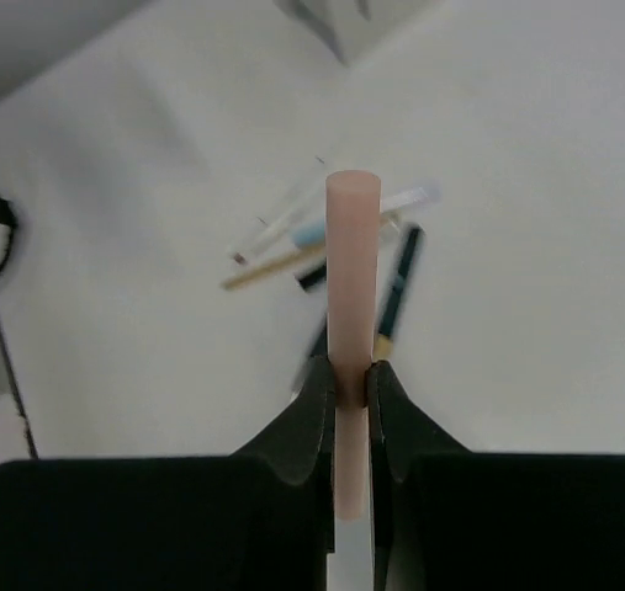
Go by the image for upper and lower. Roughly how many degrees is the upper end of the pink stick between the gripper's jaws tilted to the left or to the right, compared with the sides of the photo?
0°
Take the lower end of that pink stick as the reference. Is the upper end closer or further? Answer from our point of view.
closer
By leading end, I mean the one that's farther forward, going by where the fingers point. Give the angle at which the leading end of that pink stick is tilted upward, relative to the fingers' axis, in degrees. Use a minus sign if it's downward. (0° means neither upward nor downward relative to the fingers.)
72
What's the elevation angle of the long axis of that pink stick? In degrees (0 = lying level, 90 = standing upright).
51°
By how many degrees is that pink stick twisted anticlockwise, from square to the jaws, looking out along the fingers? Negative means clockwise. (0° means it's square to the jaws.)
-1
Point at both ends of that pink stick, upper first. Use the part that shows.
(353, 171) and (351, 518)
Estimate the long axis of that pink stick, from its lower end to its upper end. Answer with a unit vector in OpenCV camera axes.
[-0.04, -0.86, -0.50]
